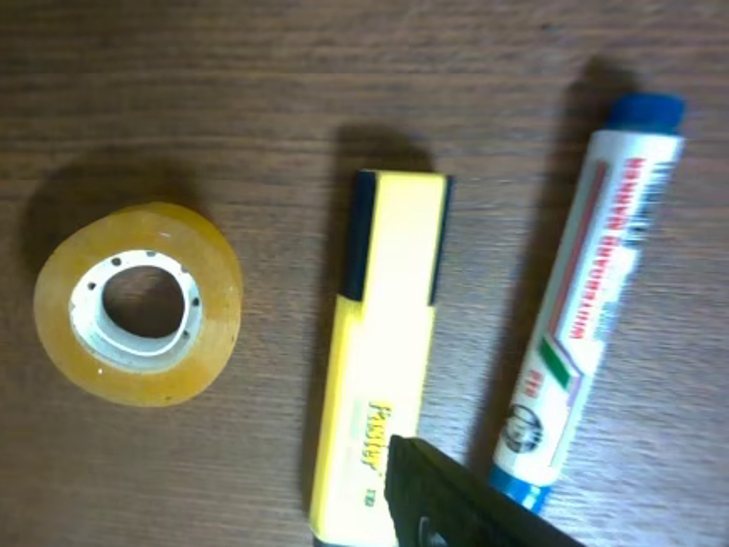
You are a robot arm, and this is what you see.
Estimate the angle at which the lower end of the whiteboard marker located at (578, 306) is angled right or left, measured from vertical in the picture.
left by 19°

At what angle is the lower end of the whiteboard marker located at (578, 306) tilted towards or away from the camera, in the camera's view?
away from the camera by 12°

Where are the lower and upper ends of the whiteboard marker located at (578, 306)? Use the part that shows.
(511, 501) and (651, 94)

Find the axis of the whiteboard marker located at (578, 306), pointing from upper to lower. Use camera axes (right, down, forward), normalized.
(-0.21, 0.95, 0.22)

